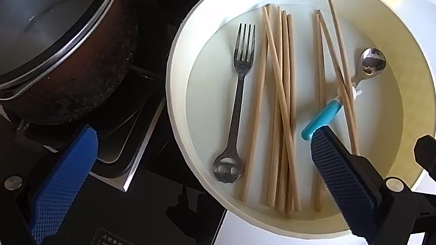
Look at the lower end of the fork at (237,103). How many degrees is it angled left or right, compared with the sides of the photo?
left by 8 degrees
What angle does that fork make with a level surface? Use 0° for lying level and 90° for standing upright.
1 degree
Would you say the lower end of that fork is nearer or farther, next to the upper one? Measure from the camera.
nearer
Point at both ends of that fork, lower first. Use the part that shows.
(225,182) and (247,24)
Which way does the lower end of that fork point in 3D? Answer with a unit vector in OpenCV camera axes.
(-0.16, 0.94, -0.29)
